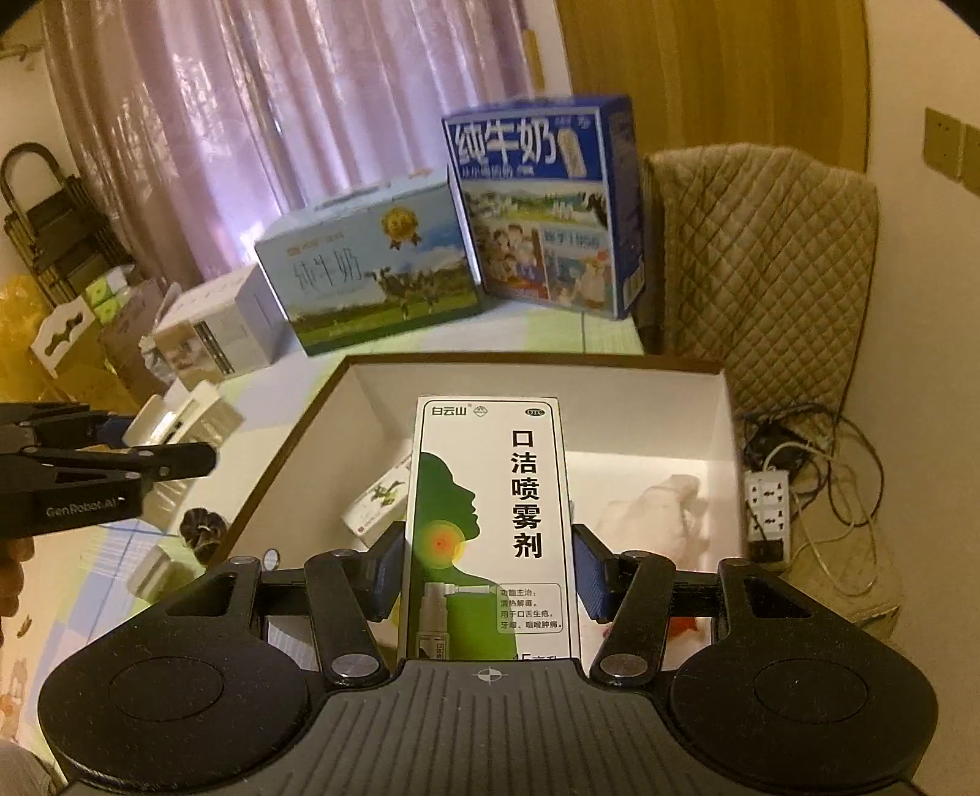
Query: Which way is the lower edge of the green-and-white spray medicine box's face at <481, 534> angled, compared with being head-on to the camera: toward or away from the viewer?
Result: toward the viewer
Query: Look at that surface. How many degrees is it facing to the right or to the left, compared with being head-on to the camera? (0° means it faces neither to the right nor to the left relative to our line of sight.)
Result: to the right by 1°
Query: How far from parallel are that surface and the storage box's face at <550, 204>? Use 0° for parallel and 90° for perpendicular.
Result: 89°
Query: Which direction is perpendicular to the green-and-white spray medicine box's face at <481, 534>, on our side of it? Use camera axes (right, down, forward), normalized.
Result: (0.04, -0.62, -0.79)
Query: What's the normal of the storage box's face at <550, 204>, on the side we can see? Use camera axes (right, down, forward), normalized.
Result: (-0.56, 0.63, -0.54)
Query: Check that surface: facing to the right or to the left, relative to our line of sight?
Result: to the left
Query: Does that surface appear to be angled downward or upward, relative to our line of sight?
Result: downward
